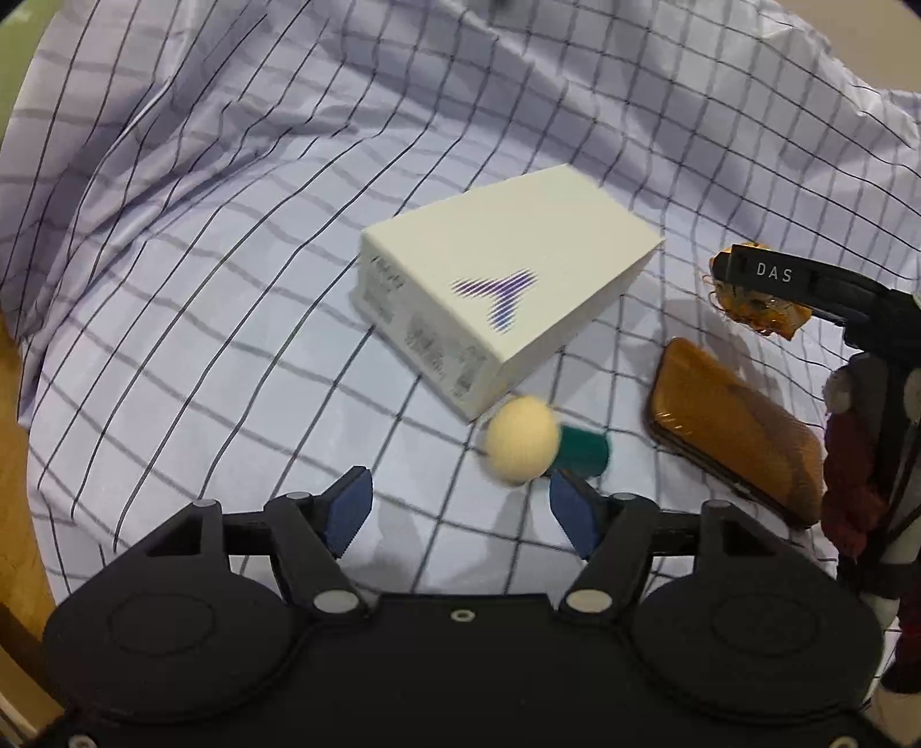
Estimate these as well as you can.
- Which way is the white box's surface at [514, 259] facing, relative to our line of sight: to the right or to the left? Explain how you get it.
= Normal (right, down, forward): [0.24, -0.53, -0.81]
Result: right
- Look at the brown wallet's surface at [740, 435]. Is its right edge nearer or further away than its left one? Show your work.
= Normal (right, down, forward): [0.14, -0.54, -0.83]
Result: further away
